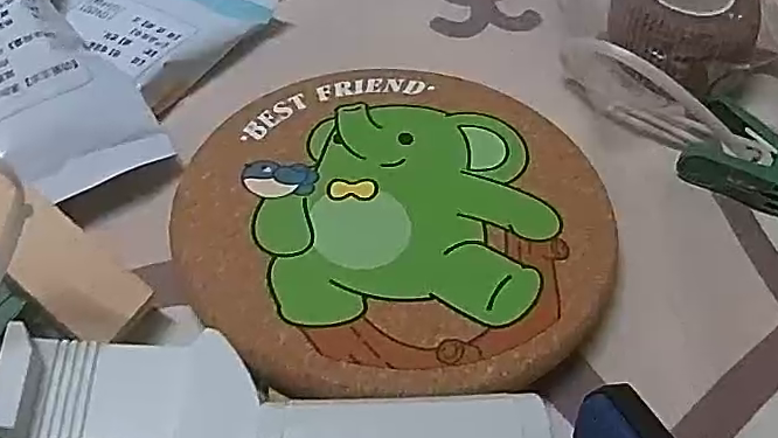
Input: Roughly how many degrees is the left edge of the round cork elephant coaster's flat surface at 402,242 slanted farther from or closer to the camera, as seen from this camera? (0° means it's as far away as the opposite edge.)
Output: closer by 5°
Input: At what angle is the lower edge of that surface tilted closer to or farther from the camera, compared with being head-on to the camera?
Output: closer by 40°
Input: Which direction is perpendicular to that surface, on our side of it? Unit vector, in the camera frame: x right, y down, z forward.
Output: [0.05, -0.66, -0.75]
